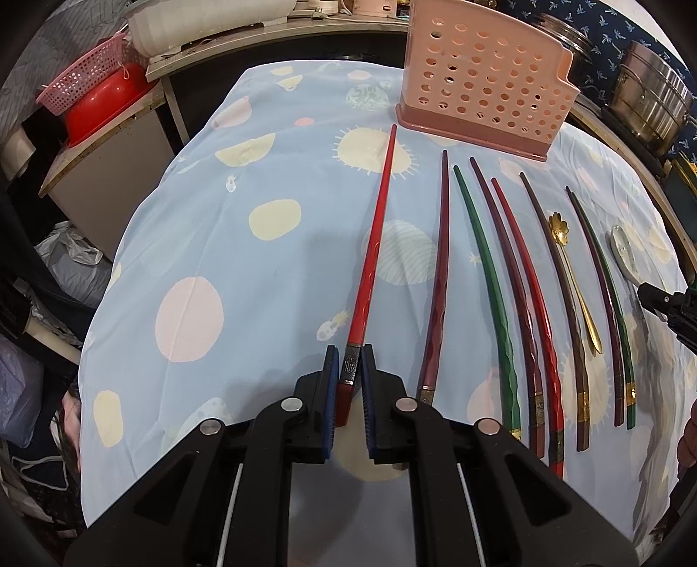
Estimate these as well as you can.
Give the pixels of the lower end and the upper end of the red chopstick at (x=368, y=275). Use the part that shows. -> (x=337, y=426) and (x=395, y=125)
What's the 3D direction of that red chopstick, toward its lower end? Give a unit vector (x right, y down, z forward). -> [-0.20, 0.86, -0.48]
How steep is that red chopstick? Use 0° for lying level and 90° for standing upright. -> 1°
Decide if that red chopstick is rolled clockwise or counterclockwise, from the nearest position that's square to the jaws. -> clockwise
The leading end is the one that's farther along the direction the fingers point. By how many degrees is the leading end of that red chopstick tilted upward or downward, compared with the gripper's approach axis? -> upward by 46°
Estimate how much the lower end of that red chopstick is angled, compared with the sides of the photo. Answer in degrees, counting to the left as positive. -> 11
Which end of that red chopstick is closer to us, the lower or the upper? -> the lower end
